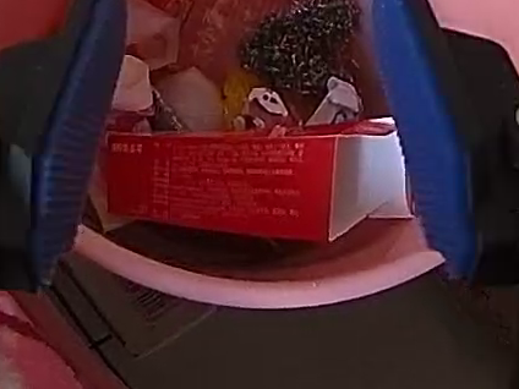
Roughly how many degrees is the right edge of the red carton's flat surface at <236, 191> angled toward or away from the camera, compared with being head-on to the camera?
44° toward.
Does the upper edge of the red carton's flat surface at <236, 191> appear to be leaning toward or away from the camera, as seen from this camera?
Toward.
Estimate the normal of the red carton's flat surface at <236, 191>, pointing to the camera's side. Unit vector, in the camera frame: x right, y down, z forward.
x=-0.67, y=0.12, z=-0.73
